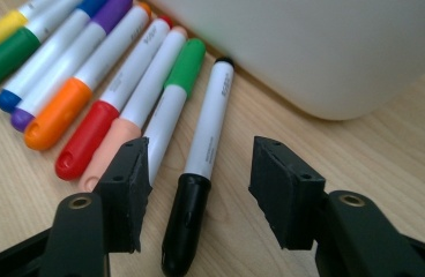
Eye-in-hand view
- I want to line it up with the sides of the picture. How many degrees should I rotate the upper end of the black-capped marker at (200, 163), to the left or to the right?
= Turn it to the left by 14 degrees
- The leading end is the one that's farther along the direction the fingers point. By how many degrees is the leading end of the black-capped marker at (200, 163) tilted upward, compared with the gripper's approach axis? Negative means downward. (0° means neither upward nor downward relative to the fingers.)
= 41
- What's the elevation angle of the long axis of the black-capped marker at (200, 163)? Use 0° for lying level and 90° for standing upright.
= 2 degrees
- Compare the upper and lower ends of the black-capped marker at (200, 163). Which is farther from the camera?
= The upper end
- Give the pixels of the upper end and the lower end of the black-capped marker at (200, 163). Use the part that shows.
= (226, 58) and (171, 276)
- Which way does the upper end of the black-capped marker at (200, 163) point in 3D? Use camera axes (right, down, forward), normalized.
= x=0.19, y=-0.83, z=0.53
